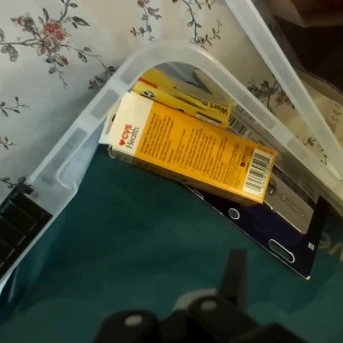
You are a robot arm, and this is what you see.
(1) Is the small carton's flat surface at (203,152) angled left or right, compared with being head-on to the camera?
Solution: Right
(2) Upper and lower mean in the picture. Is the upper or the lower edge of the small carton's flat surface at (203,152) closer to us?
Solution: Lower
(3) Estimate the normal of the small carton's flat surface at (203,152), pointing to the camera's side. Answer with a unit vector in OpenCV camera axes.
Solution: [0.14, -0.14, -0.98]
